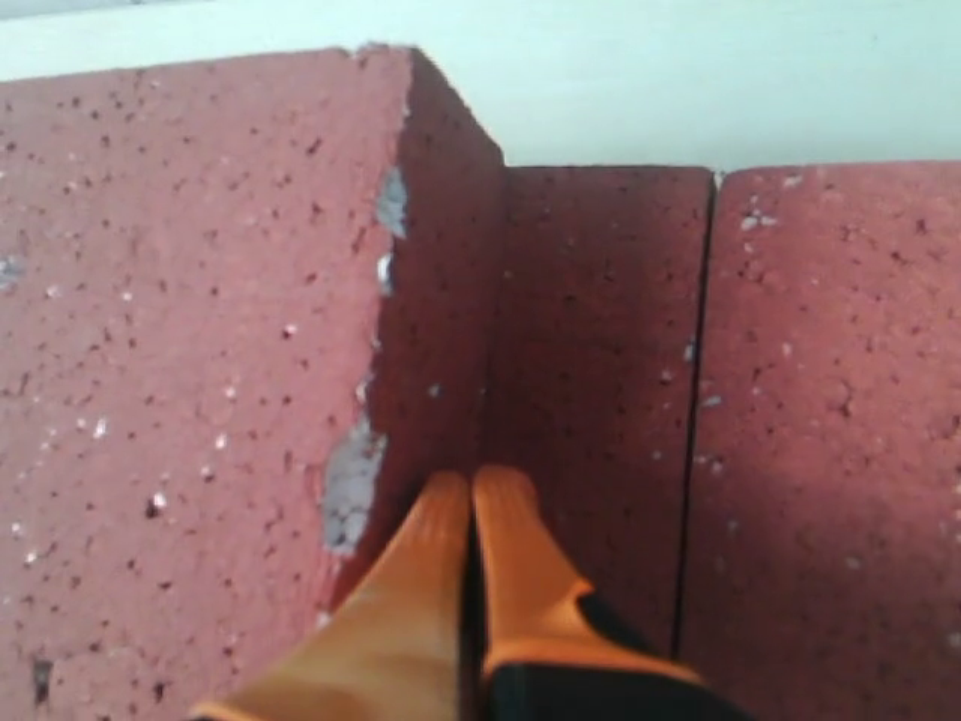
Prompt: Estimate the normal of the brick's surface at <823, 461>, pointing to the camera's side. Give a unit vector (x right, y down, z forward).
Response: [-0.36, -0.12, -0.92]

